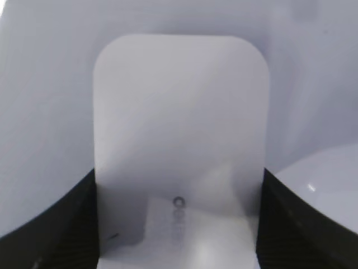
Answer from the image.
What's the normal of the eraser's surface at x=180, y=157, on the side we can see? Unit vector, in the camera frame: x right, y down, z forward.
x=0.00, y=0.18, z=-0.98
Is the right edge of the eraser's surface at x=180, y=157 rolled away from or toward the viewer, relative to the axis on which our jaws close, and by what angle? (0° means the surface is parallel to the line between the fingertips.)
1 degree toward
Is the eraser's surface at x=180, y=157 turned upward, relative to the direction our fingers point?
yes
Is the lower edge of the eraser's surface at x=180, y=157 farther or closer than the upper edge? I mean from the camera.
farther
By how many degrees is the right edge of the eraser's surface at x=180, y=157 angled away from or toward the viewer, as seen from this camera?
0 degrees
